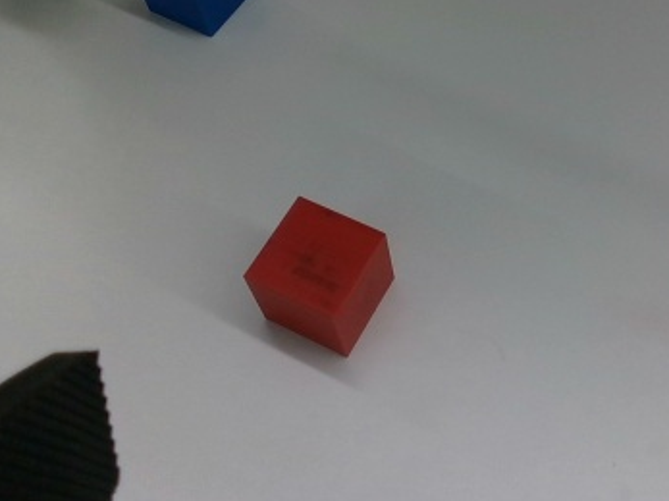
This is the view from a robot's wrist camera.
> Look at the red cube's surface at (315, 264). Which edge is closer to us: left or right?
right
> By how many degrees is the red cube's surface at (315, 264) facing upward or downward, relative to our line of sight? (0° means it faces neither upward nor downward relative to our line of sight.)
20 degrees up
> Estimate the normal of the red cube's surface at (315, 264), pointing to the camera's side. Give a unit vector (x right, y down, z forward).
x=-0.18, y=-0.34, z=-0.92
